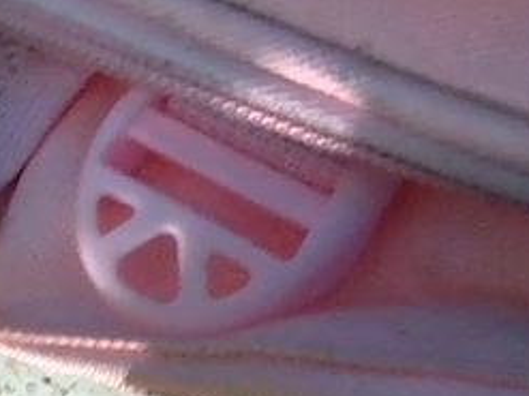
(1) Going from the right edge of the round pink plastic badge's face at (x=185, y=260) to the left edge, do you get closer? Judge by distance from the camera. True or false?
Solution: False
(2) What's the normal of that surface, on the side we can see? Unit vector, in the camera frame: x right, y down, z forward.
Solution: x=-0.36, y=0.02, z=-0.93
